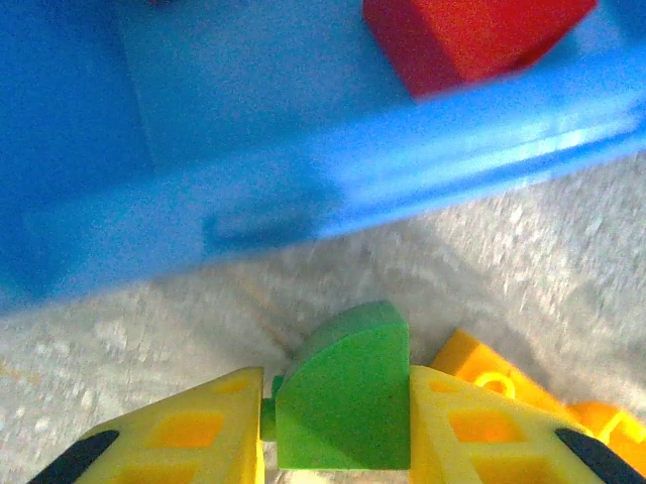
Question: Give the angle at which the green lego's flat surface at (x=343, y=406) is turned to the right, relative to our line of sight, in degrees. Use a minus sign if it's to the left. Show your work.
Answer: Normal (right, down, forward): (-0.05, -0.07, -1.00)
Result: 0

